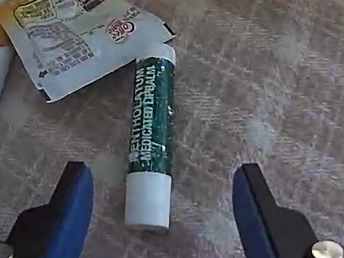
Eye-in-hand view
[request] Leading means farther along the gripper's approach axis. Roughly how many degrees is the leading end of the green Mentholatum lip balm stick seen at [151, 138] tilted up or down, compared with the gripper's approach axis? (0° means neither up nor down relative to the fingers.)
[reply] Up by 47°.
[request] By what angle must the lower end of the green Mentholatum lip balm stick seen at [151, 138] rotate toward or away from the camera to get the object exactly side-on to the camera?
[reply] Turn it away from the camera by 19°.
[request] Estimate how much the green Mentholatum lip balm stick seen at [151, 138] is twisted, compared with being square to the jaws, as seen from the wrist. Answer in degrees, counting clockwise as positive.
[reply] 4
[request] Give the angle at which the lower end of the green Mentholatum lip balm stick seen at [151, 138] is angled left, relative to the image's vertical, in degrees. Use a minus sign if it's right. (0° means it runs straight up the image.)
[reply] 3
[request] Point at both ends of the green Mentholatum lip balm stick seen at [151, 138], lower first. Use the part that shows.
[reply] [146, 230] and [157, 45]
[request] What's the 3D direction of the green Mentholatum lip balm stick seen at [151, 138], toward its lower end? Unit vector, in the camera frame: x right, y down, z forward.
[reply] x=-0.04, y=0.94, z=-0.33
